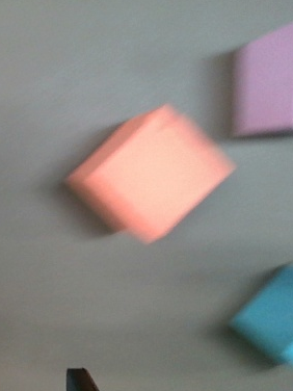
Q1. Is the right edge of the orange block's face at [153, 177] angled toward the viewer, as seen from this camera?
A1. no

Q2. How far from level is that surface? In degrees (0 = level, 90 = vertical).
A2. 2 degrees

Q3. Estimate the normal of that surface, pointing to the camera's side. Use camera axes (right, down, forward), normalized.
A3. [0.39, 0.02, -0.92]

